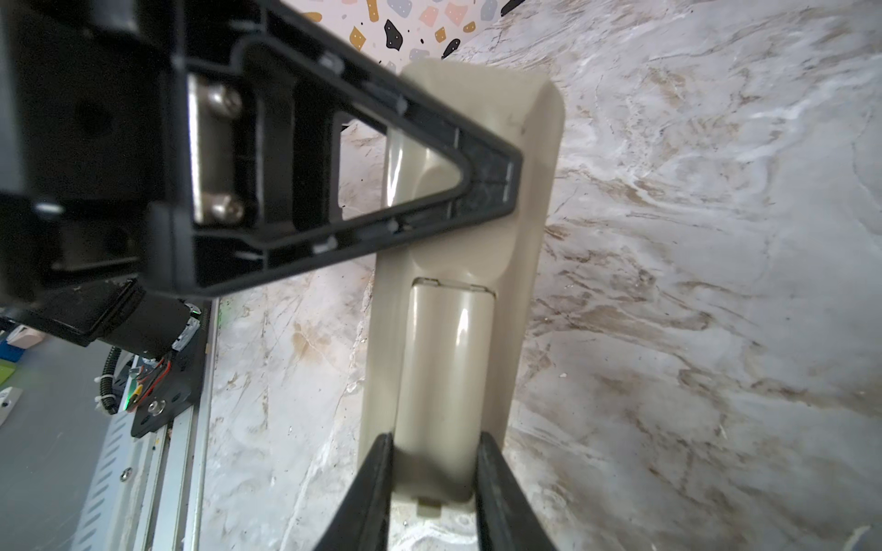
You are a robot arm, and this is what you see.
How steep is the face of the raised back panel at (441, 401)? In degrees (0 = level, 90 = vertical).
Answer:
40 degrees
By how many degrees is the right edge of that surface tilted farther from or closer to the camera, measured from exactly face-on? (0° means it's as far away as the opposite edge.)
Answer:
3 degrees closer
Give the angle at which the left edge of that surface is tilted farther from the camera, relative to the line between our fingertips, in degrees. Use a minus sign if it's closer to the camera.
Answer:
5
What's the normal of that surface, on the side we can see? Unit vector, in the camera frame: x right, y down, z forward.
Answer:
(-0.05, -0.01, -1.00)
